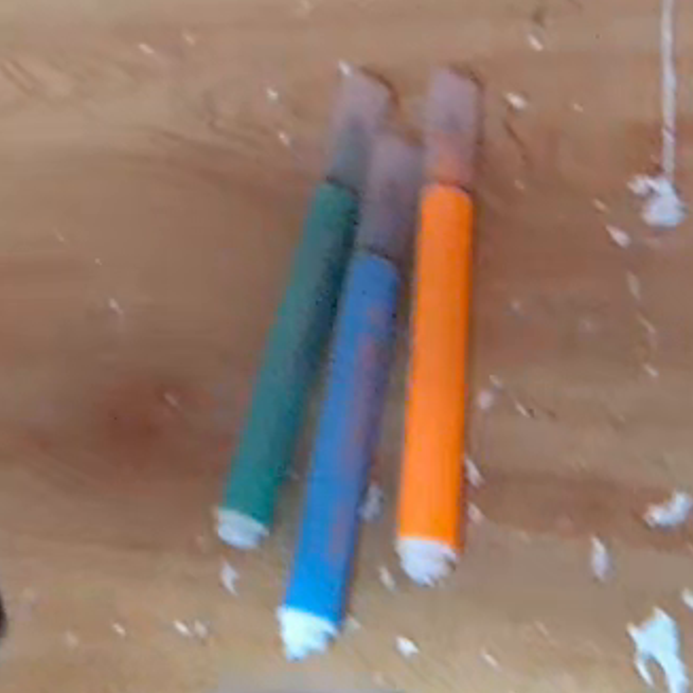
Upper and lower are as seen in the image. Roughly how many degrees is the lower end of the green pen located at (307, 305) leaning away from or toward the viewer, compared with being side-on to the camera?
toward by 19°

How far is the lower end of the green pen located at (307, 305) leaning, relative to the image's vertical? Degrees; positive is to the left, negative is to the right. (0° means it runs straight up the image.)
16

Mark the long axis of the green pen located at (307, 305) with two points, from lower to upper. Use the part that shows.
(238, 547) and (372, 74)

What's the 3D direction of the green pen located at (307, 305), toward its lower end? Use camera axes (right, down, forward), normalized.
x=-0.27, y=0.92, z=-0.30

